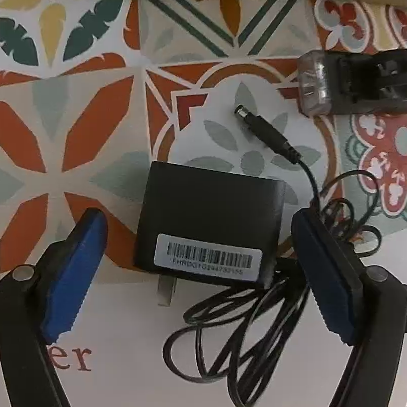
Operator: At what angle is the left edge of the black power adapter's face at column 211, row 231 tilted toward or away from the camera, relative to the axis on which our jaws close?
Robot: Away by 2 deg.
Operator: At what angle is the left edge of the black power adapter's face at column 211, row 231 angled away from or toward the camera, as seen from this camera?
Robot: Toward by 1 deg.
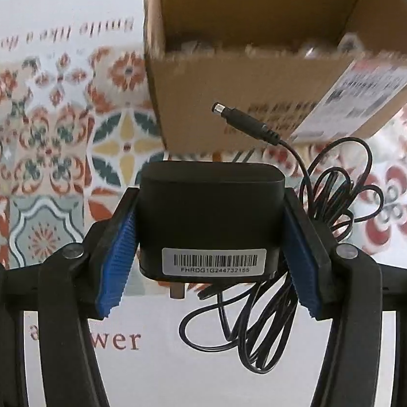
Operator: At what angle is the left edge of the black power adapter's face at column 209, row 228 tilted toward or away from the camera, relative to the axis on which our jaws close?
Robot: 0 deg.
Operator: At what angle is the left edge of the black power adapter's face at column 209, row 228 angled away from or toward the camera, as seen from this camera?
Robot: Toward by 1 deg.
